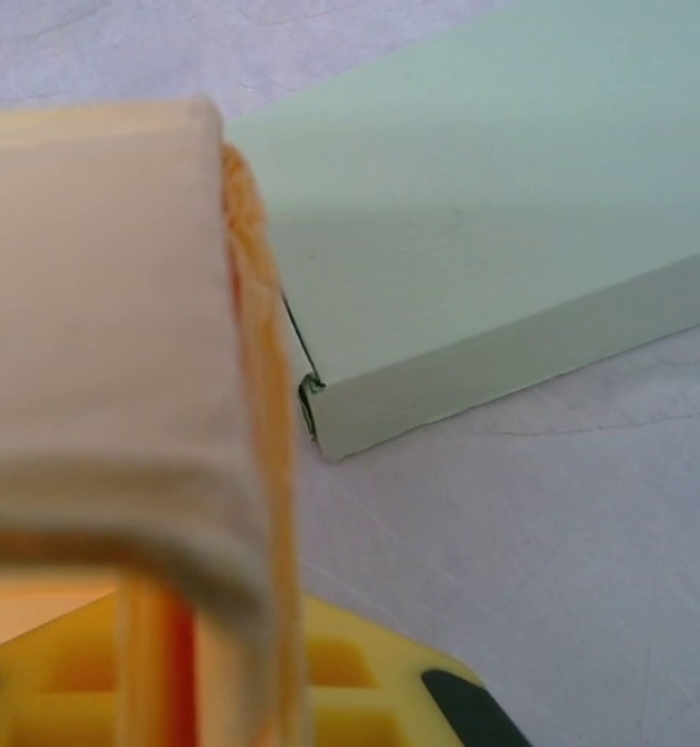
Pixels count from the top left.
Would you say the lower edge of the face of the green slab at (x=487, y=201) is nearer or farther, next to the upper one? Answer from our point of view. Nearer
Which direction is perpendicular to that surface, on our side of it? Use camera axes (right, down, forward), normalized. x=-0.05, y=-0.43, z=-0.90
